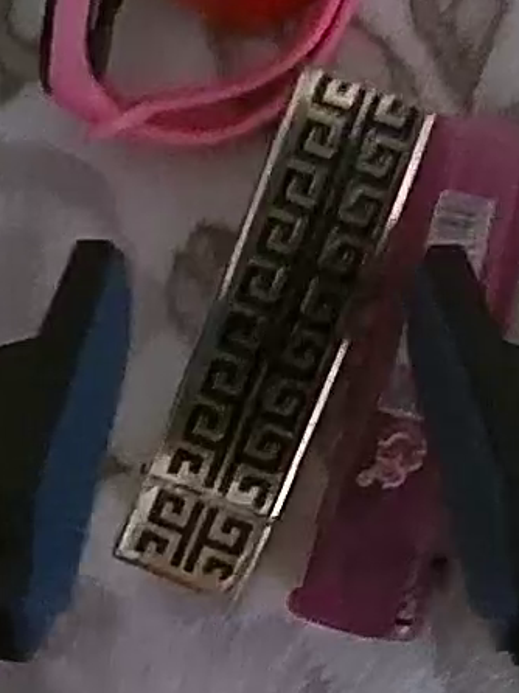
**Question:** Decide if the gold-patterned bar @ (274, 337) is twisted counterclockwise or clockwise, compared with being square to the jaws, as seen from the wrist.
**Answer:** CW

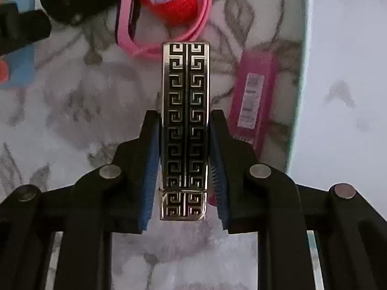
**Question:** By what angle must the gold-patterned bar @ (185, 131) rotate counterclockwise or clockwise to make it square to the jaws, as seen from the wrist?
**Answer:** 0°

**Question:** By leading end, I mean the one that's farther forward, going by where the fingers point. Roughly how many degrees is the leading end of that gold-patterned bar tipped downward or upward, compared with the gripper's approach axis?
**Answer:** 66° up

